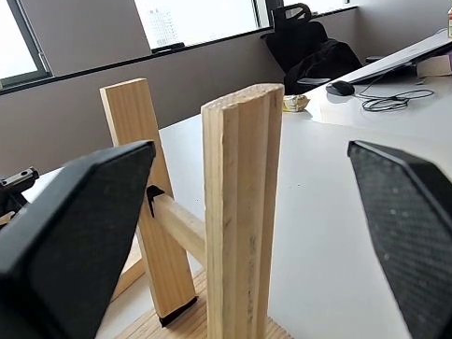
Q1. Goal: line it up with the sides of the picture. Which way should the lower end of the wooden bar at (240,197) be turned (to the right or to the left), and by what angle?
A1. turn it right by 2°

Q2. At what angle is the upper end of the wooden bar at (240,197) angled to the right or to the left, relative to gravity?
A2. right by 14°

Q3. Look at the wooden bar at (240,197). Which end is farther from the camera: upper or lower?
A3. lower

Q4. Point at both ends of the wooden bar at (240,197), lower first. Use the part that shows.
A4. (236,338) and (243,83)

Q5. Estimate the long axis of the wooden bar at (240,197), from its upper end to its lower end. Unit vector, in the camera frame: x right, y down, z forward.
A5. [0.00, 0.88, 0.48]

